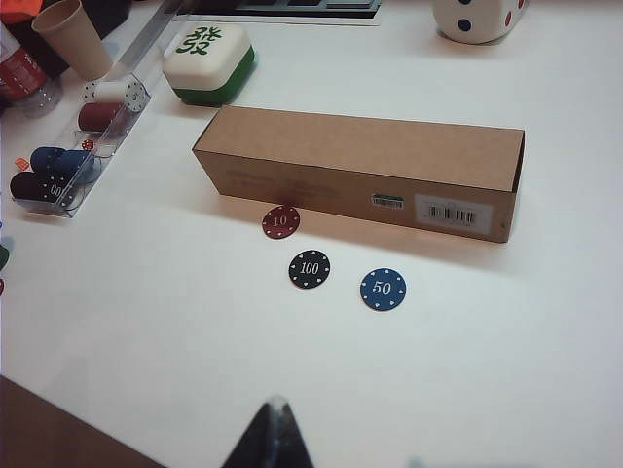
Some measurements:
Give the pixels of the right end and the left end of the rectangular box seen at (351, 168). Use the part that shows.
(516, 195) and (193, 142)

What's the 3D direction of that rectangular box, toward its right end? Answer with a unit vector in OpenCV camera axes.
(0.90, 0.21, -0.38)

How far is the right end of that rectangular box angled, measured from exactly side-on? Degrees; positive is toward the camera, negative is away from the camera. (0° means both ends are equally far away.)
22

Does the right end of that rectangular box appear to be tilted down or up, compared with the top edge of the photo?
Down.

